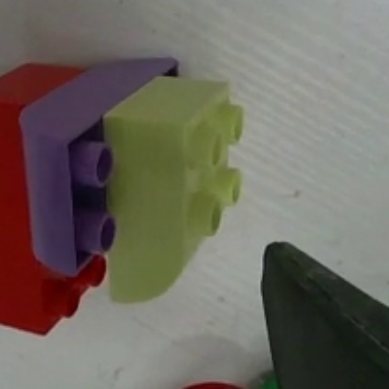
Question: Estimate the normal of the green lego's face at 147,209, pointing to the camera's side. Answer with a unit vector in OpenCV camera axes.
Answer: (-0.23, 0.42, -0.88)

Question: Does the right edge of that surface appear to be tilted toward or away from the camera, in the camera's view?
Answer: toward the camera

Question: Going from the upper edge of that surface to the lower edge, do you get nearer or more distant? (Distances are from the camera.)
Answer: more distant

